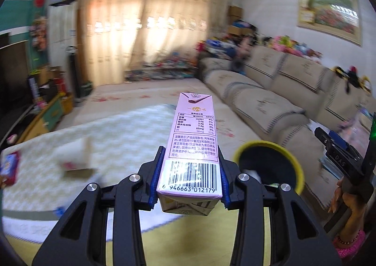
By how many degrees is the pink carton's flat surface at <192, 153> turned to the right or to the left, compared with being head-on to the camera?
Right by 4°.

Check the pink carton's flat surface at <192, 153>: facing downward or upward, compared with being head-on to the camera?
Up.

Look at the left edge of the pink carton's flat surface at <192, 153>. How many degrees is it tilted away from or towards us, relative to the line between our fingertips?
Towards by 1°.

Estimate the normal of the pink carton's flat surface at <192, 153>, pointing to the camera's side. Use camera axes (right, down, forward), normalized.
[0.03, -0.68, -0.73]

